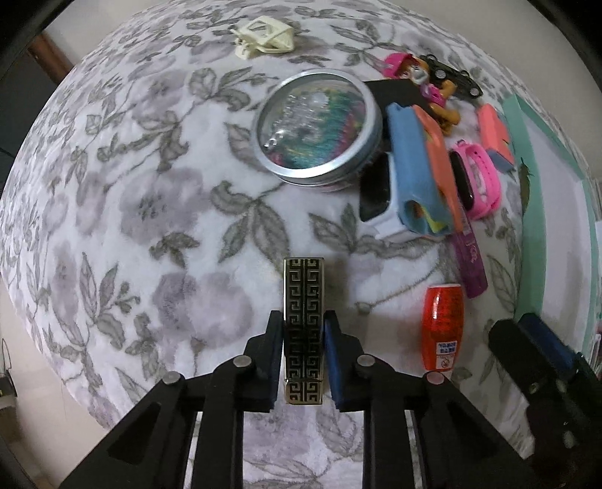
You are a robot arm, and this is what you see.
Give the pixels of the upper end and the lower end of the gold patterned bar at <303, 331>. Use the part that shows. <305, 257> and <302, 404>
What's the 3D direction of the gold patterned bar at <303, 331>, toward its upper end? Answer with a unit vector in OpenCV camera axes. x=0.01, y=-0.99, z=0.15
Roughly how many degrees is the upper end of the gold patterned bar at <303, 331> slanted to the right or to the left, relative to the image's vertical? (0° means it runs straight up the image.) Right by 1°.
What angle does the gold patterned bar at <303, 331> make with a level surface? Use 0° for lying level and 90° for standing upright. 1°.
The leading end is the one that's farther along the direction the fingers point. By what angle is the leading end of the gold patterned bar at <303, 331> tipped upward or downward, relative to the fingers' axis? Up by 69°.
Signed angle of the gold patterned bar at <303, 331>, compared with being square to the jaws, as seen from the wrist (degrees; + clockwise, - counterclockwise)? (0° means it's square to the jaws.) 1
